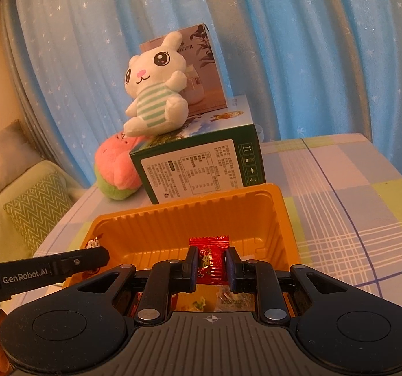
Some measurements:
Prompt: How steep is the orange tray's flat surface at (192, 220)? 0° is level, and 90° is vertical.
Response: 80°

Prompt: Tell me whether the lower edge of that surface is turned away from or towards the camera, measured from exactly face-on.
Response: Away

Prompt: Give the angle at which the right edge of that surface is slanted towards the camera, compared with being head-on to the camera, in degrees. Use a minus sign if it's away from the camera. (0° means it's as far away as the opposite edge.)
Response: 13

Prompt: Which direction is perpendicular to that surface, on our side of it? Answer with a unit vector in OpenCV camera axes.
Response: x=-0.15, y=0.41, z=-0.90

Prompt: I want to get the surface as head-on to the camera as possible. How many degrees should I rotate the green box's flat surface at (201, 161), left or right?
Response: Turn it 10° right

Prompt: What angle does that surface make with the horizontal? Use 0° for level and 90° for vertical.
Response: 87°

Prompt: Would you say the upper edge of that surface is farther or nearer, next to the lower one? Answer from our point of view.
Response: Nearer

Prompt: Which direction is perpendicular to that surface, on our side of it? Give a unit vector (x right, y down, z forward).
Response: x=-0.16, y=0.51, z=-0.84

